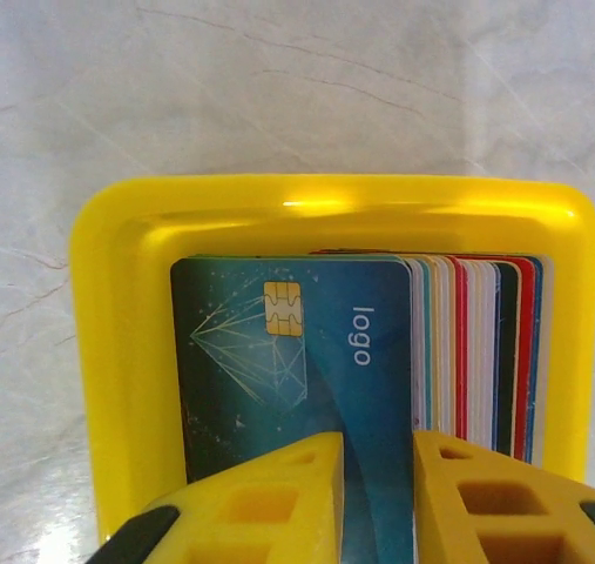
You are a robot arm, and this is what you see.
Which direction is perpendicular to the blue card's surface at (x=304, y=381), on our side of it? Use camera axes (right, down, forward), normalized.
(-0.39, 0.15, -0.91)
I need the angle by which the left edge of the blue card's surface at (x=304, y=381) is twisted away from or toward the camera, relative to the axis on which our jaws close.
14° away.
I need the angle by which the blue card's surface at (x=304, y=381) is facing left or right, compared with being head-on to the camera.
23° left.
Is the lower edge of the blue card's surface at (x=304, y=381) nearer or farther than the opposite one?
Farther.
